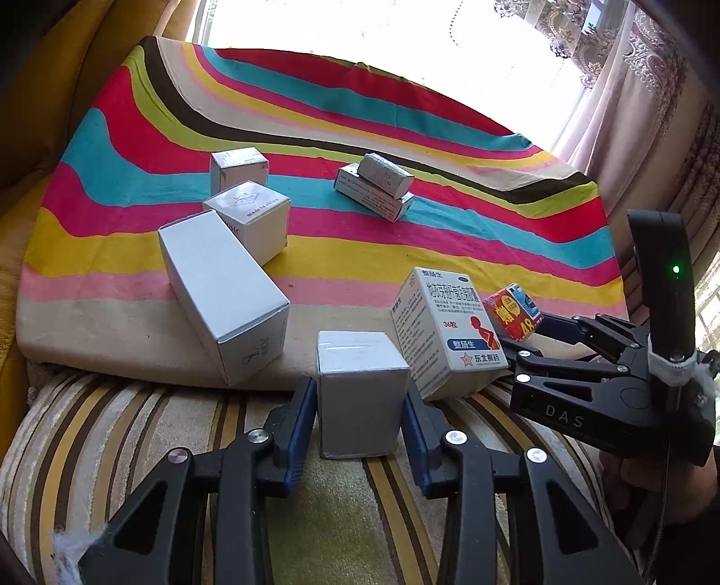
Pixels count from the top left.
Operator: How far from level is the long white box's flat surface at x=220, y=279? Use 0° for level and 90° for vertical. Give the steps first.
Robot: Normal (right, down, forward): [0.27, -0.65, -0.71]
Up: [0.29, -0.65, -0.70]
Result: 1°
